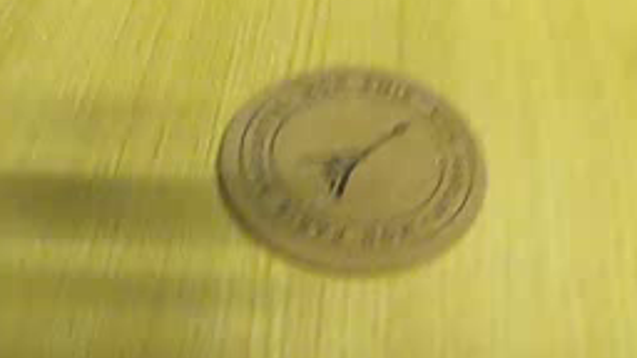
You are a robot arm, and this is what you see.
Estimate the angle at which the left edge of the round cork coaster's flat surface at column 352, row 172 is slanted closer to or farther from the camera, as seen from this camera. Closer by 7°
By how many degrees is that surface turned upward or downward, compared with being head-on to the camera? Up by 37°
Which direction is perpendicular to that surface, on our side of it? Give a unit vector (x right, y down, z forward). [0.07, -0.59, -0.81]
